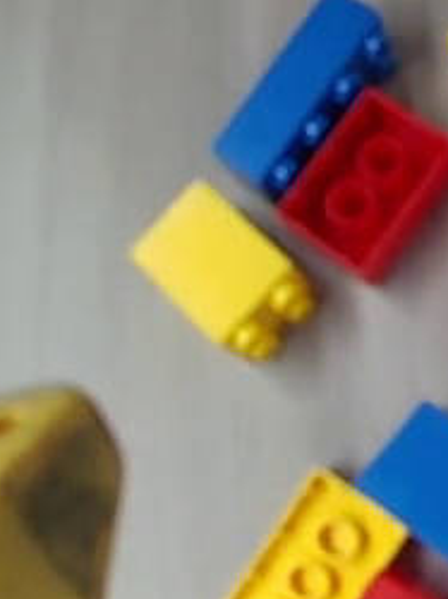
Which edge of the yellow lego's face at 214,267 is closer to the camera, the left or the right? The right edge
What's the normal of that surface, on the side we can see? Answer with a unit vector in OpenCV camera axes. x=-0.28, y=-0.21, z=-0.94
